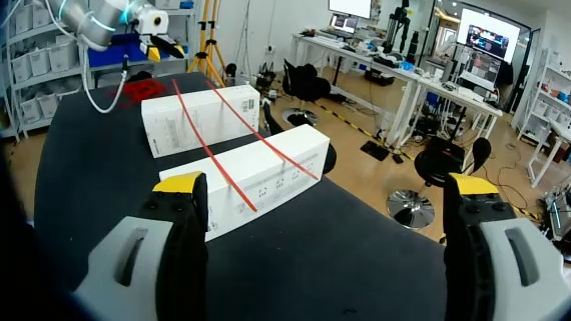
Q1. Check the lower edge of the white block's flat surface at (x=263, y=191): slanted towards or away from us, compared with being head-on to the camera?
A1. Away from us

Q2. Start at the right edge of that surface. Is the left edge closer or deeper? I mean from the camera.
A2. Closer

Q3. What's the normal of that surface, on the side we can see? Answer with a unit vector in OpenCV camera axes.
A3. x=0.63, y=0.55, z=-0.55

